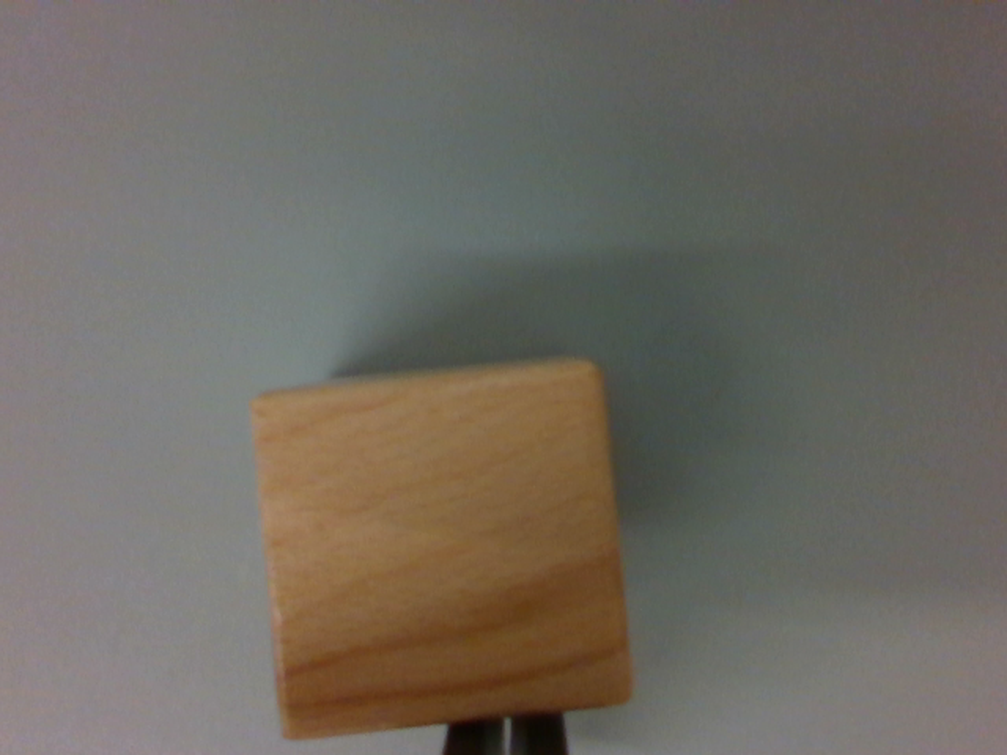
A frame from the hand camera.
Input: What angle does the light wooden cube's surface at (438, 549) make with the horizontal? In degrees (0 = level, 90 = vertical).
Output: 2 degrees
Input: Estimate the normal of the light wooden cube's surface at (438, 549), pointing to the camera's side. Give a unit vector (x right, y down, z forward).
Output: [0.01, 0.02, -1.00]
